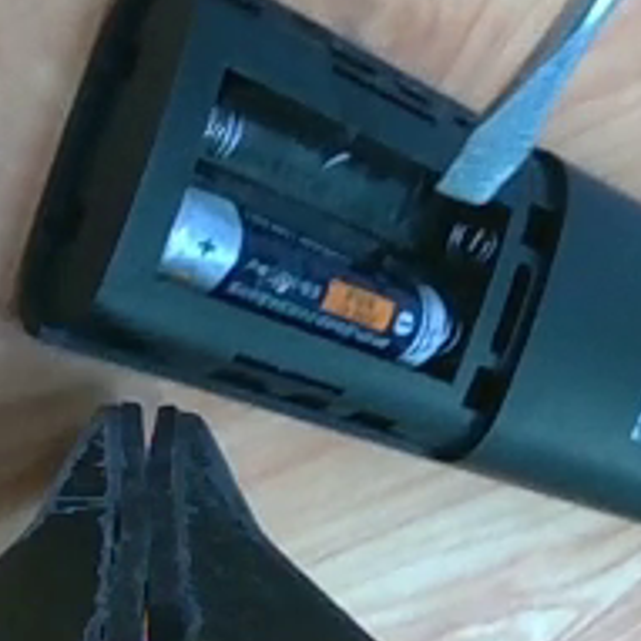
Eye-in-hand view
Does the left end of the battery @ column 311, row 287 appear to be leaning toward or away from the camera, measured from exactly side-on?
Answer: Toward the camera.
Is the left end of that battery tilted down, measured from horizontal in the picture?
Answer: Nope.
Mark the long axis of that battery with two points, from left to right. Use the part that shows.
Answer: column 172, row 230 and column 453, row 344
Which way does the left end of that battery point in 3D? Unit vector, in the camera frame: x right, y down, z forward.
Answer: (-0.67, -0.26, -0.70)
